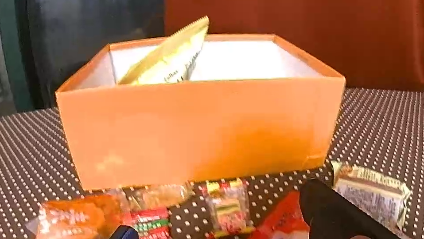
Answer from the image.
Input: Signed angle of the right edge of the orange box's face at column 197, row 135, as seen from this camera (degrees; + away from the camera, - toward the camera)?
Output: 6
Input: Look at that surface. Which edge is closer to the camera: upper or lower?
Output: the upper edge
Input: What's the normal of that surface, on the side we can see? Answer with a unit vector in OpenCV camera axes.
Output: x=0.13, y=0.47, z=-0.87
